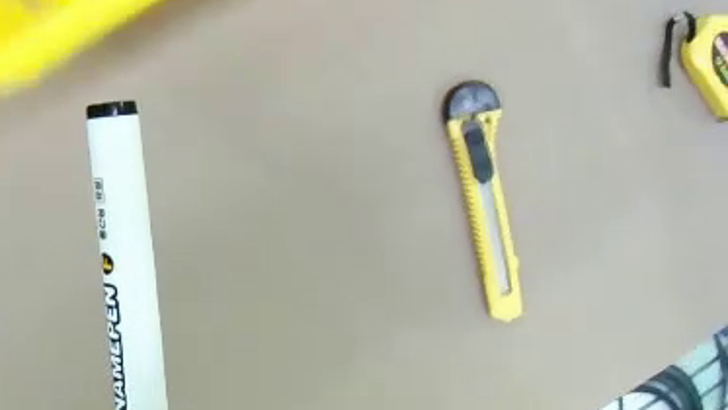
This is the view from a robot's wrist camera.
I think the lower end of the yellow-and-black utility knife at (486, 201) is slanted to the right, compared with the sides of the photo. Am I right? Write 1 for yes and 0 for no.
1
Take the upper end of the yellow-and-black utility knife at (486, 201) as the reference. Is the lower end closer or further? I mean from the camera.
Further.
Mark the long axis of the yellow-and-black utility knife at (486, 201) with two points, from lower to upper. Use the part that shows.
(504, 321) and (461, 83)
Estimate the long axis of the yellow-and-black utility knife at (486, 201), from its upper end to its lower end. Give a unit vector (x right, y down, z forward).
[0.21, 0.96, 0.18]
